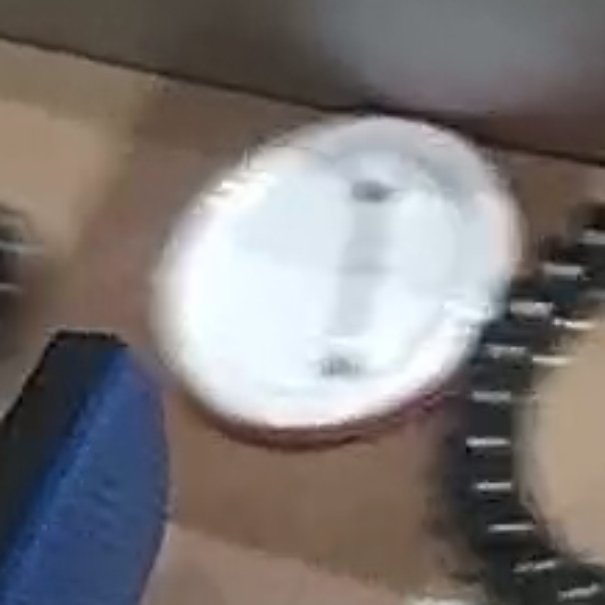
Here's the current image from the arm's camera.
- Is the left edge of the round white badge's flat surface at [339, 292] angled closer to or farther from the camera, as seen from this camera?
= Farther
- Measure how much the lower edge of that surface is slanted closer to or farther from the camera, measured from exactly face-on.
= 36° closer
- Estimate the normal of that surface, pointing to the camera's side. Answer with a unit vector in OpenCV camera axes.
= x=-0.36, y=-0.54, z=-0.76
